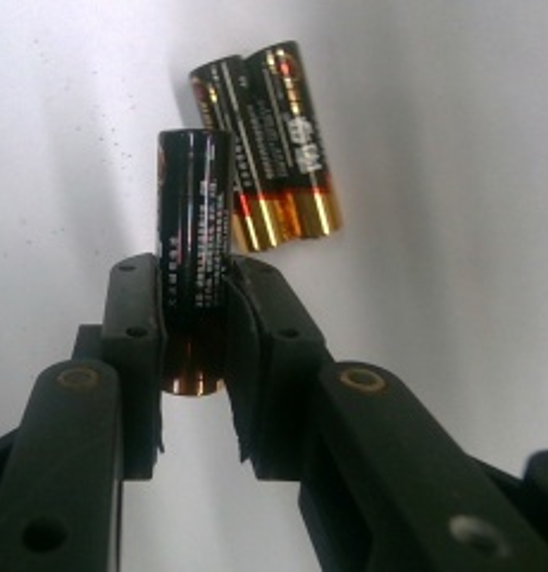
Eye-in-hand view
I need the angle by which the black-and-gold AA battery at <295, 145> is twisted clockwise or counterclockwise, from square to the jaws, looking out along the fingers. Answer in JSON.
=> {"direction": "CCW", "degrees": 19}
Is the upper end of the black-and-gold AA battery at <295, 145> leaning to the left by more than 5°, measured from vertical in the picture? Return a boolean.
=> True
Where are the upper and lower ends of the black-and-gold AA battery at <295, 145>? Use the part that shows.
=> <269, 47> and <320, 237>
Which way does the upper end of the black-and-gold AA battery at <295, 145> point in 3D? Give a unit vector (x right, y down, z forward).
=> x=-0.26, y=-0.93, z=-0.28
